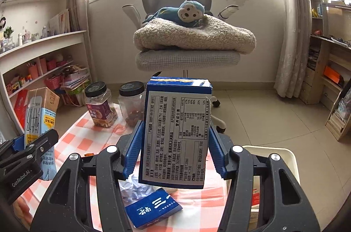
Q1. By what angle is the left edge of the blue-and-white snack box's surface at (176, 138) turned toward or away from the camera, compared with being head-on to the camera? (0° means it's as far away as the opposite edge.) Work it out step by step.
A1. Normal (right, down, forward): x=-0.11, y=-0.06, z=-0.99
Result: 6° away from the camera

